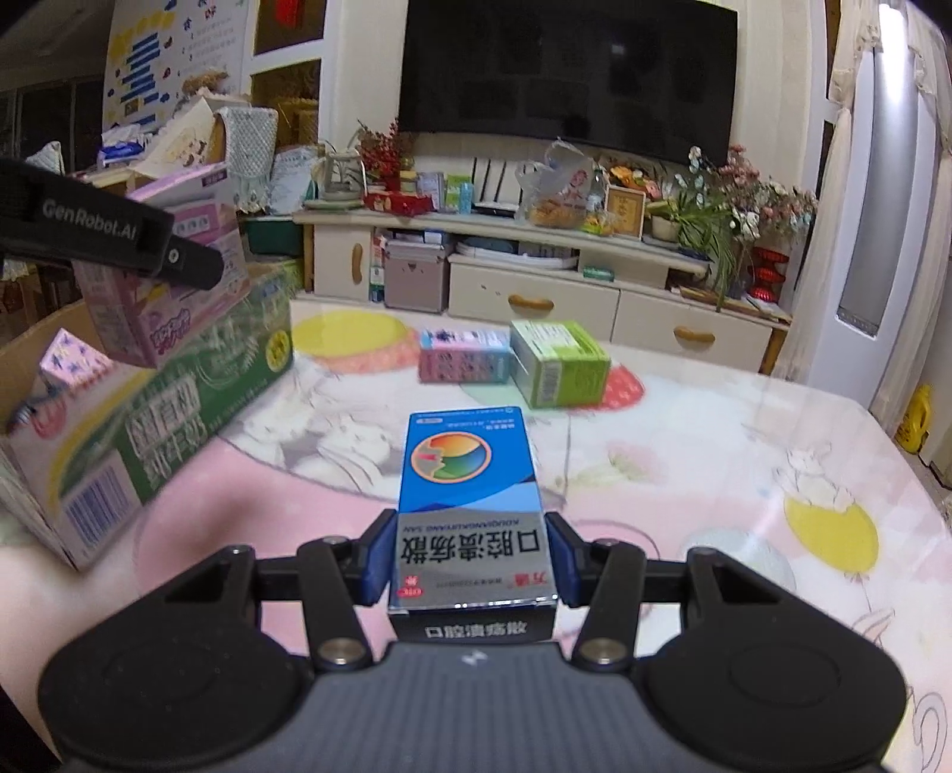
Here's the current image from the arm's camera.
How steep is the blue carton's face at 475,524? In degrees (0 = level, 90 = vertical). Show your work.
Normal (right, down, forward): (-0.06, -0.85, -0.53)
Up: (0.07, -0.87, -0.49)
Result: 8°.
